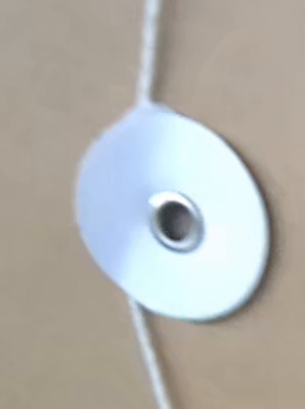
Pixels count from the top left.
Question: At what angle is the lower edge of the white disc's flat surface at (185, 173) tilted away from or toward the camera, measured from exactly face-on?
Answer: 4 deg away

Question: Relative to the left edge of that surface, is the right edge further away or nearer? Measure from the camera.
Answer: nearer

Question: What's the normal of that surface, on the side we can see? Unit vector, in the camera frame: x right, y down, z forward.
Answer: x=-0.50, y=0.10, z=-0.86

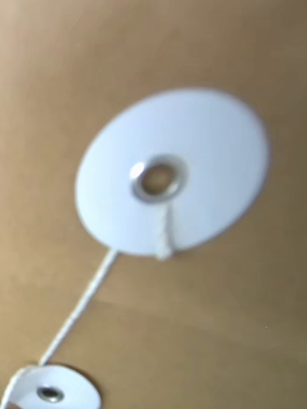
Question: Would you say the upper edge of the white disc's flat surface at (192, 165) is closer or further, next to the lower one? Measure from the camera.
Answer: closer

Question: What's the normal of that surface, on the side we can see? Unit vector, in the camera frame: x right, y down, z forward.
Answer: x=0.19, y=0.31, z=-0.93

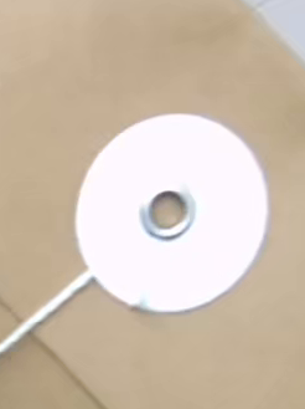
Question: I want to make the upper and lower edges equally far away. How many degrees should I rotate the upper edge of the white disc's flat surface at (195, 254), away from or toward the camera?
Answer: turn it 5 deg away from the camera

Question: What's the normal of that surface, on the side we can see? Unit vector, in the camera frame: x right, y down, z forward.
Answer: x=-0.03, y=0.03, z=-1.00

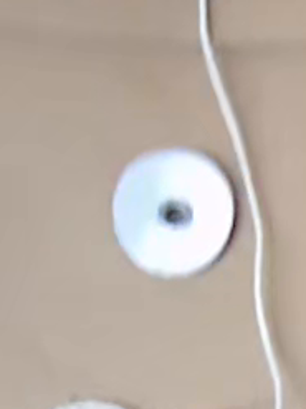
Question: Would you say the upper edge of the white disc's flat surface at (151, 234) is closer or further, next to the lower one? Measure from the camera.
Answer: further

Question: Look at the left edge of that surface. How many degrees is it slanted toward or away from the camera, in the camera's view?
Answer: 36 deg away

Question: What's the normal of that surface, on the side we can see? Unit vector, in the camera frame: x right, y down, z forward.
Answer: x=-0.56, y=-0.31, z=-0.77

